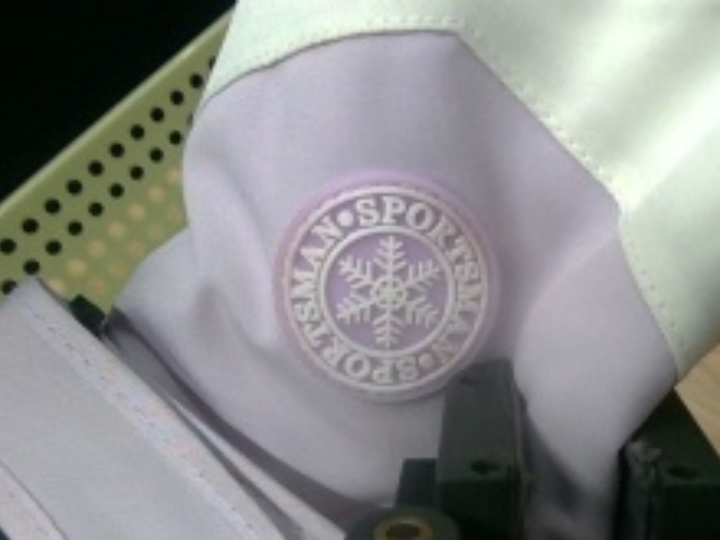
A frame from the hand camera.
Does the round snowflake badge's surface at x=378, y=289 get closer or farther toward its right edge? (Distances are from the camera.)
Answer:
Closer.
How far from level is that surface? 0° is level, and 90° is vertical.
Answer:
49°.
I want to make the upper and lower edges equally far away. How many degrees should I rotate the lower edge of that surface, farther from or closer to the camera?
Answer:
Turn it closer to the camera by 4°.
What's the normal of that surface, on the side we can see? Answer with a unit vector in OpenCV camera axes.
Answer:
x=-0.17, y=0.05, z=-0.98
